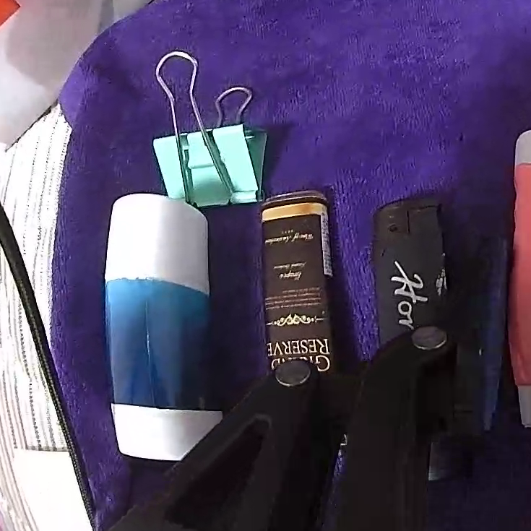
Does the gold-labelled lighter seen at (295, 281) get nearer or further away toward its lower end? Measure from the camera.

nearer

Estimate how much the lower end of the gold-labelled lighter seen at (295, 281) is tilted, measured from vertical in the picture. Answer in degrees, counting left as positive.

-4

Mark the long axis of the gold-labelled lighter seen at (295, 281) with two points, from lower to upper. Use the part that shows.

(306, 372) and (292, 190)

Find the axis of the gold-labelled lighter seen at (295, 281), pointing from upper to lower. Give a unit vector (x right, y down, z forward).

(0.00, 0.95, -0.33)

